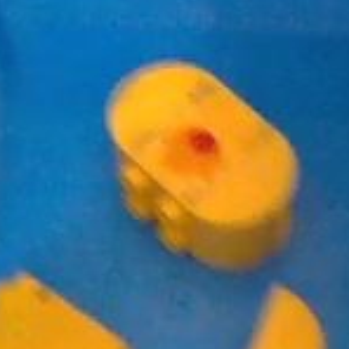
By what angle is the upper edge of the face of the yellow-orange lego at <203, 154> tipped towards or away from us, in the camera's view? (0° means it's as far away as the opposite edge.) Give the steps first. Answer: Normal (right, down, forward): (-0.10, -0.47, -0.88)
Result: 29 deg away
